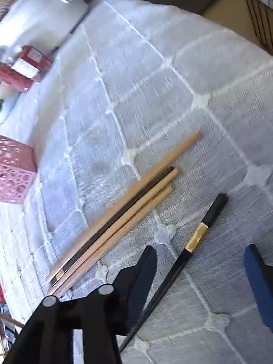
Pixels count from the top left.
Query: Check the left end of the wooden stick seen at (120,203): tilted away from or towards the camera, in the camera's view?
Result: away
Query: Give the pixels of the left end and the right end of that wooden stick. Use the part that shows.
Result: (47,280) and (202,132)
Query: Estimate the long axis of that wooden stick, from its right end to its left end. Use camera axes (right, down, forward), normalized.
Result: x=-0.70, y=0.62, z=0.36
